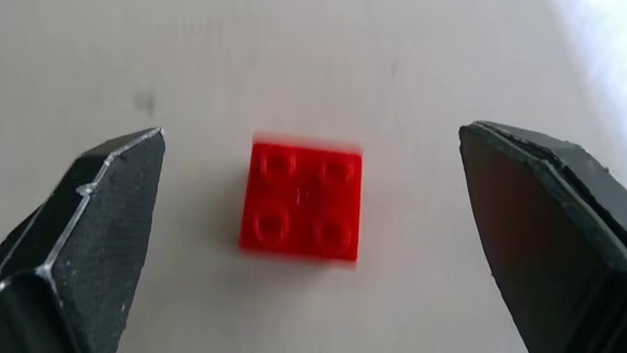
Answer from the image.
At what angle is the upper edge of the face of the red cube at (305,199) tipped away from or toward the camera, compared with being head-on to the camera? 8 degrees away from the camera.
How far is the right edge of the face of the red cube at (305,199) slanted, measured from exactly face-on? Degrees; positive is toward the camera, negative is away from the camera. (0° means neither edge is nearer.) -6
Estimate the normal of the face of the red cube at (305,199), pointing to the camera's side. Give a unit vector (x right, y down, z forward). (0.13, -0.19, -0.97)
